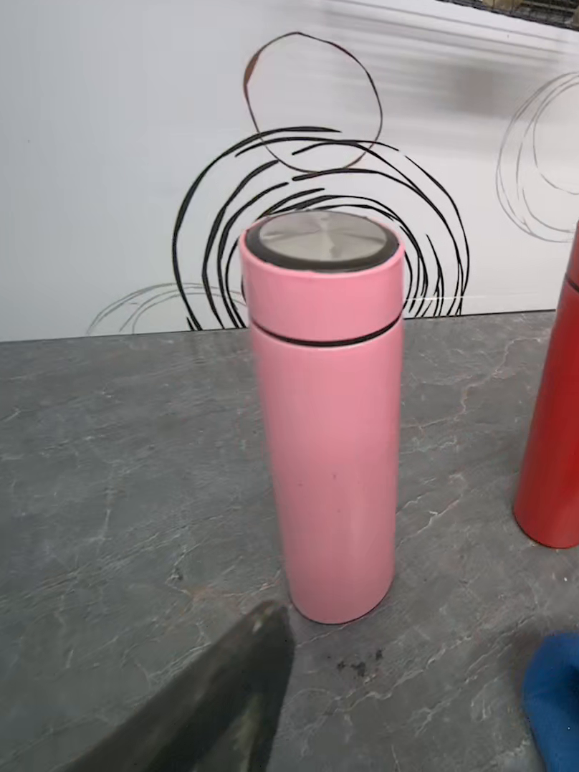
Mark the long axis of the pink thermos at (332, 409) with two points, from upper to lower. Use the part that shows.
(321, 210) and (345, 622)
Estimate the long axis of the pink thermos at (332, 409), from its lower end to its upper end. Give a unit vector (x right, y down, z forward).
x=-0.10, y=-0.80, z=-0.60
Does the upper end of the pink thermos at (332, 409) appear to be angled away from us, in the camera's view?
No
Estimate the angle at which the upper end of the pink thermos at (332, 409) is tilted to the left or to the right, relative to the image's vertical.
Left by 3°
